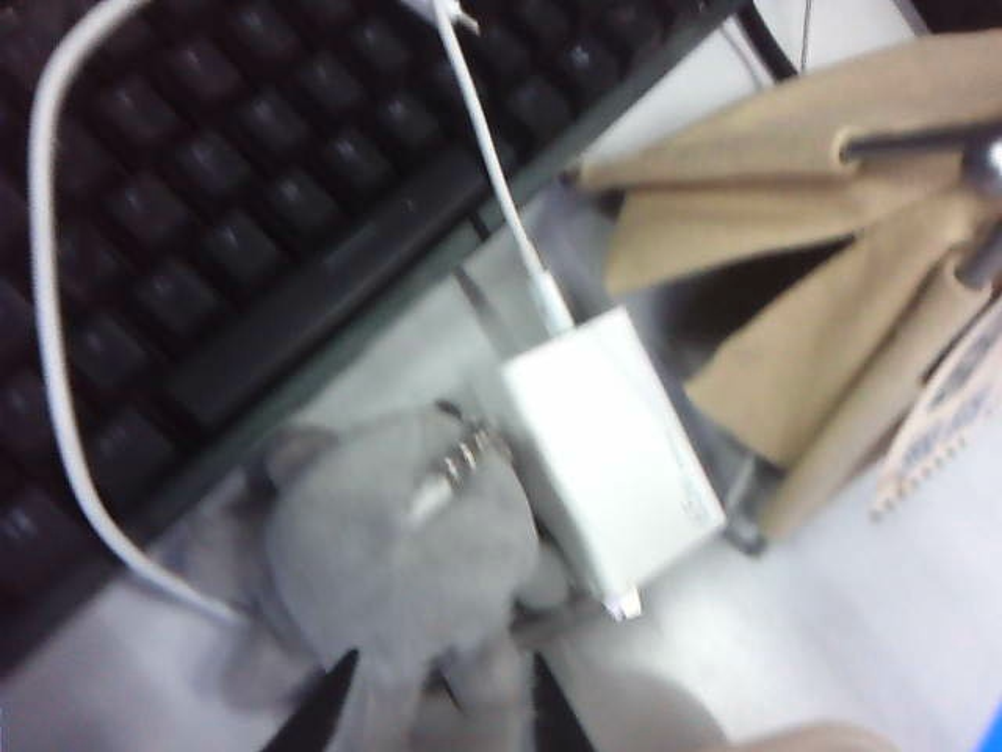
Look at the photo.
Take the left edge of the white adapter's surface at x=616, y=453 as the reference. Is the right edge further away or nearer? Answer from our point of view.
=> further away
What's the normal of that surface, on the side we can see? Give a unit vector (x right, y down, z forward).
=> [0.29, -0.12, -0.95]
